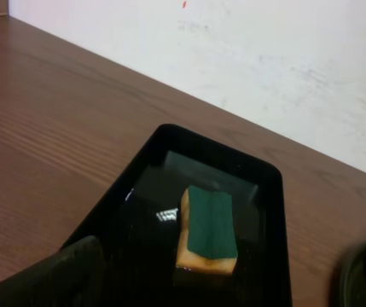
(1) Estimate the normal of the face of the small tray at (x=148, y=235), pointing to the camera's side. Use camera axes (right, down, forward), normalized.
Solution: [0.27, -0.78, -0.56]
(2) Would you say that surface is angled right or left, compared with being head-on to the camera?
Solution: Right
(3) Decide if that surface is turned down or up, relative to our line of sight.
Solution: Up
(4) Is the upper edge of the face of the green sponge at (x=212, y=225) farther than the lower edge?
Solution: Yes
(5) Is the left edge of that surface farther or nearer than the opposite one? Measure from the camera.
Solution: Nearer
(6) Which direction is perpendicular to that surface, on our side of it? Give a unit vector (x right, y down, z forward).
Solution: [0.27, -0.78, -0.56]
